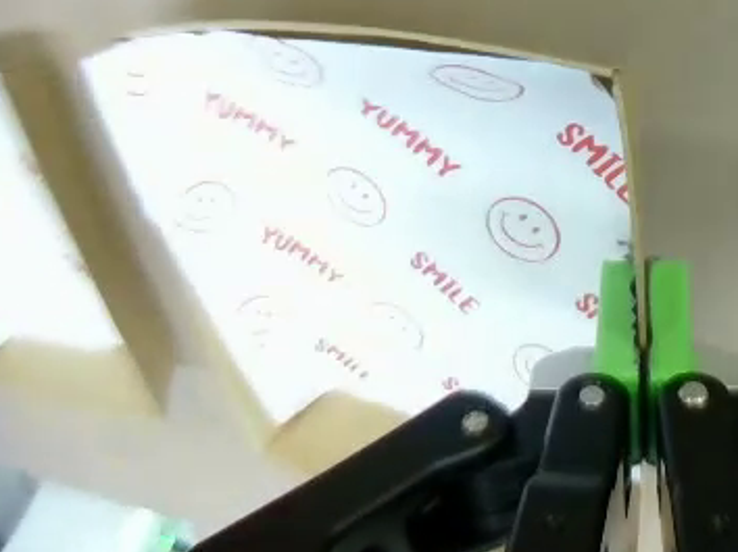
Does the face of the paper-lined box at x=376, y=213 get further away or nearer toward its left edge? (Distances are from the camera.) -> Further away
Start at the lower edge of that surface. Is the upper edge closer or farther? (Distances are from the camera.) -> Closer
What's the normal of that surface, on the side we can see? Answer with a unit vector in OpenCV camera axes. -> [-0.47, 0.66, -0.59]
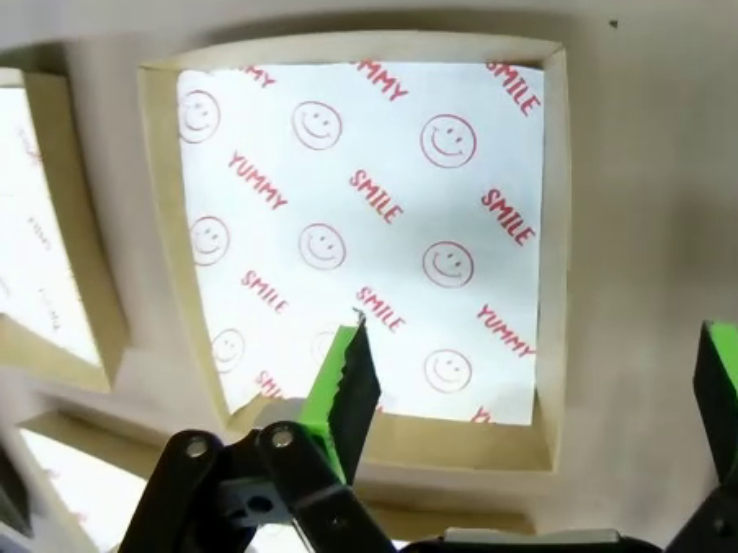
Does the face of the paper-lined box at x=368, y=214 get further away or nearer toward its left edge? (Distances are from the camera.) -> Further away
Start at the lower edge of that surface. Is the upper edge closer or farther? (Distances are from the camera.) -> Closer
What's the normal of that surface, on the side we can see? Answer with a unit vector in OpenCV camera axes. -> [-0.31, 0.46, -0.83]
